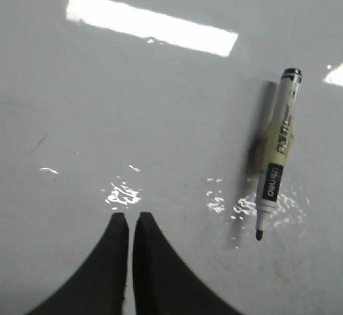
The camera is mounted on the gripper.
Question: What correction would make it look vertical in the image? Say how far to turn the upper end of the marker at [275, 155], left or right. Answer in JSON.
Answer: {"turn": "left", "degrees": 12}

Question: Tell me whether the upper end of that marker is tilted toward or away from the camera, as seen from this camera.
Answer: Away.

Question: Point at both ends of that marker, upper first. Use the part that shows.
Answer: [293, 68] and [257, 240]

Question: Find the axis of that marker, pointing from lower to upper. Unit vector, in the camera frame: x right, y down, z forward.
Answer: x=0.24, y=-0.96, z=0.11

